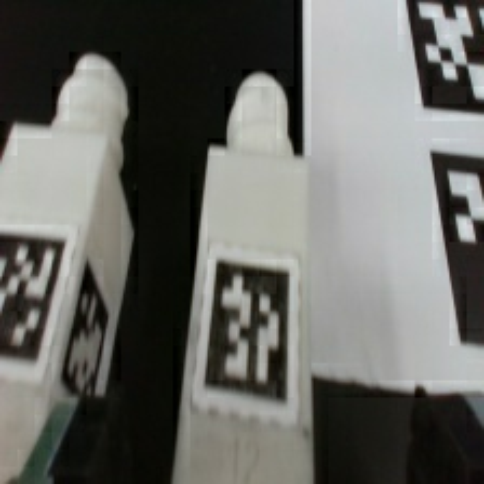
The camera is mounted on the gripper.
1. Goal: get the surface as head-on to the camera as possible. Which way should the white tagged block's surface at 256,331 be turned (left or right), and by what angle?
turn it 2° left
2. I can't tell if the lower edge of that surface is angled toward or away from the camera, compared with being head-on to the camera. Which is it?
toward the camera
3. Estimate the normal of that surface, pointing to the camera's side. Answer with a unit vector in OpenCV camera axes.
[-0.01, -0.55, -0.83]
